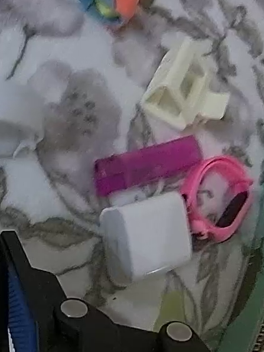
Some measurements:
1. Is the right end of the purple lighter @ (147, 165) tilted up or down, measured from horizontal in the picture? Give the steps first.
Ends: right (200, 148); left (93, 180)
Result: up
